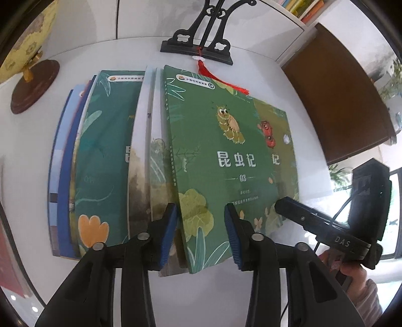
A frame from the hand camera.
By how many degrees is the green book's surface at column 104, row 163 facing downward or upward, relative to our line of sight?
up by 18 degrees
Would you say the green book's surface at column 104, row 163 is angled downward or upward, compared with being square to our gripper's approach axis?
up
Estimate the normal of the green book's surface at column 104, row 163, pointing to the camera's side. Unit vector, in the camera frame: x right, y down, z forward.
(0.31, -0.29, -0.90)
